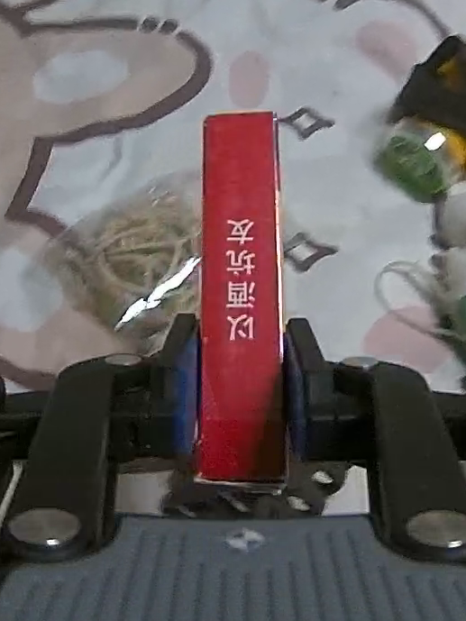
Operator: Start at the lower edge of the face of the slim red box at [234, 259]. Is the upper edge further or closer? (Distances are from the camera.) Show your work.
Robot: Normal (right, down, forward): [-0.07, -0.26, -0.96]
Result: Further.
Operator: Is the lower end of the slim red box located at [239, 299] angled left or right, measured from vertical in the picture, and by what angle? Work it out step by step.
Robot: Ends: lower [241, 486]; upper [237, 111]
Result: 1° right.
